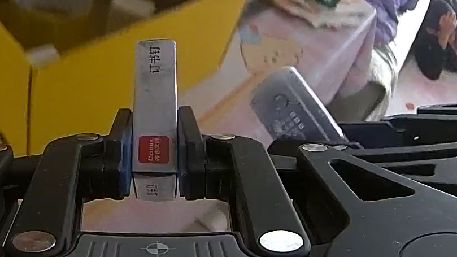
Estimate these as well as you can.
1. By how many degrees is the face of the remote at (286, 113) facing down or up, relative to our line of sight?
down by 11°
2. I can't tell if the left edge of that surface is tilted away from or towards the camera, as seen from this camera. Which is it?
away
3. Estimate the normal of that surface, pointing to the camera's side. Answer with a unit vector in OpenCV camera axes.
x=-0.54, y=0.20, z=-0.82
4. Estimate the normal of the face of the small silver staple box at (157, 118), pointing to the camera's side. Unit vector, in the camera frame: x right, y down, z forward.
x=0.14, y=-0.57, z=-0.81
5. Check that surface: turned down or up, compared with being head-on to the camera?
up
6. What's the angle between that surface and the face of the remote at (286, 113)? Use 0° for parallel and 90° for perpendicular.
62°
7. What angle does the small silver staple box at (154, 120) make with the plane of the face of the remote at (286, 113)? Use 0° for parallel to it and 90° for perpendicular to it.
34°
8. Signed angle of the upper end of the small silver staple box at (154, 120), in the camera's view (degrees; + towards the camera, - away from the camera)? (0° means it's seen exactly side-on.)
-37
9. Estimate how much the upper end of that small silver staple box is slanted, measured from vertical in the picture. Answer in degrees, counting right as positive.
0
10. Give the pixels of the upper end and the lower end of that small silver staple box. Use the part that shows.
(155, 39) and (154, 200)
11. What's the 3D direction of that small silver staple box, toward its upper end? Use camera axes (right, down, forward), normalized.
x=-0.11, y=-0.83, z=0.55
